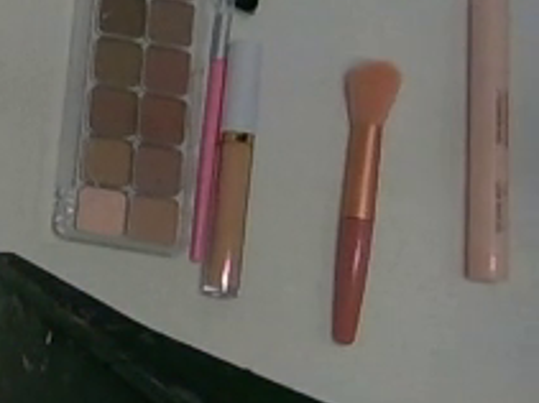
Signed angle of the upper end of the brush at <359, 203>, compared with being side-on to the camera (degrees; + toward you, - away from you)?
-14
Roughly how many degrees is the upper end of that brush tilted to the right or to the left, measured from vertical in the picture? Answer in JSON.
{"direction": "right", "degrees": 6}
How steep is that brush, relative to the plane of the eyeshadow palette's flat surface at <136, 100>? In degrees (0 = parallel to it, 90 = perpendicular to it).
0°.
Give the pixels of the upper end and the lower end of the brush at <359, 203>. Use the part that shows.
<374, 61> and <343, 343>
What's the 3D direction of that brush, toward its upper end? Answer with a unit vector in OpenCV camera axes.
(0.12, -0.97, 0.23)
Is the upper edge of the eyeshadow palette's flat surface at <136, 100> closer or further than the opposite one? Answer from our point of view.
Further.
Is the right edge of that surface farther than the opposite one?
Yes.
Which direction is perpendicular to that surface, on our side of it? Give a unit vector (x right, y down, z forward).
(0.49, -0.14, -0.86)
